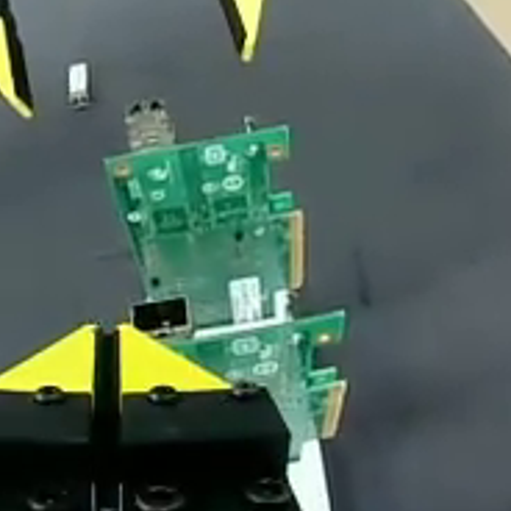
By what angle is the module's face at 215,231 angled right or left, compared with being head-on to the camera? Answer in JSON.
{"direction": "right", "degrees": 11}

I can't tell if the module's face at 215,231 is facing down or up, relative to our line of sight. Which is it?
Down.

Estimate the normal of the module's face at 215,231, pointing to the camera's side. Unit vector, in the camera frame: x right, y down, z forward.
[0.18, 0.76, -0.62]

